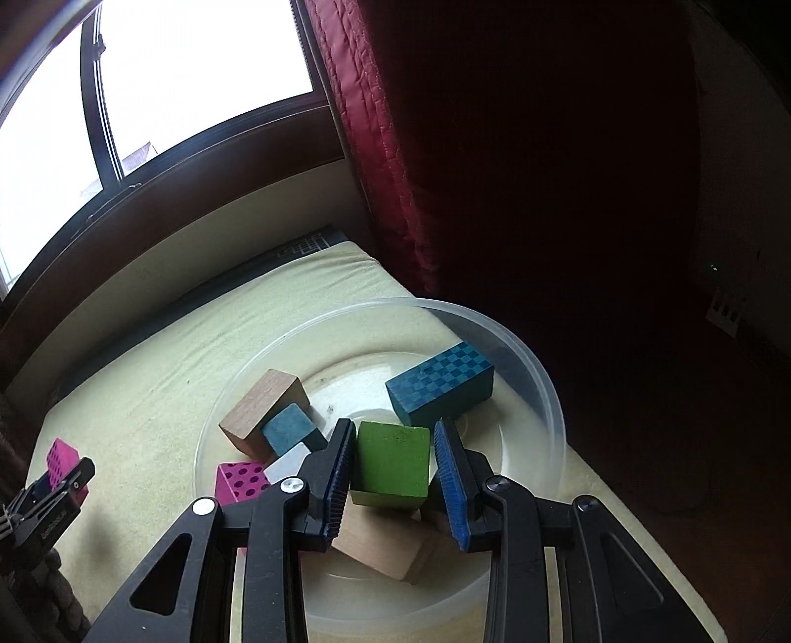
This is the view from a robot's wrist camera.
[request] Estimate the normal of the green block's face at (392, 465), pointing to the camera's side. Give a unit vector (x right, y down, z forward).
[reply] [-0.03, -0.55, -0.83]
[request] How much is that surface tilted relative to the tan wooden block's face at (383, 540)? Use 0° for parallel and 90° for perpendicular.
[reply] 21°
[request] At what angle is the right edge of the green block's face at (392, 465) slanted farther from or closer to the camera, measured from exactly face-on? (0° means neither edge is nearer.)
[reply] closer to the camera by 3°
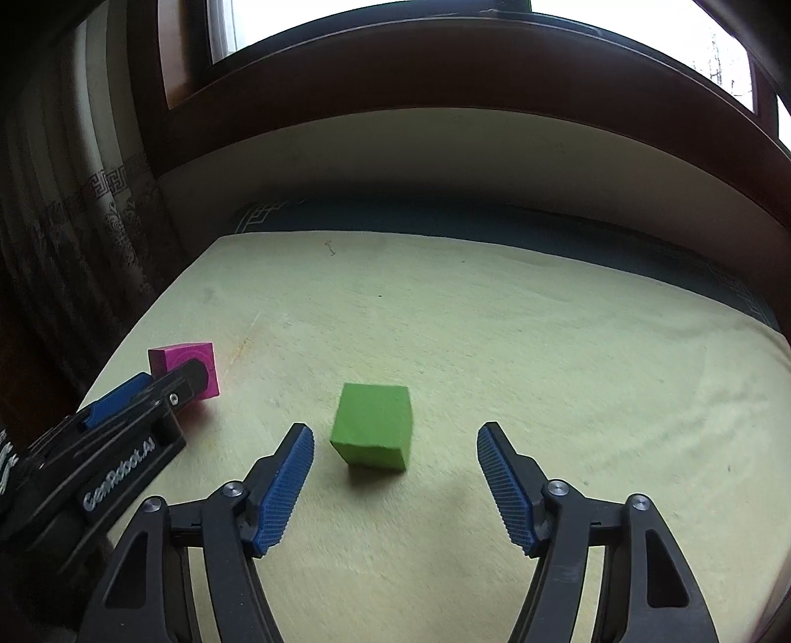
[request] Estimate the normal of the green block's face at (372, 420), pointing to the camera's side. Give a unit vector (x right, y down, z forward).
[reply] [-0.02, -0.66, -0.75]
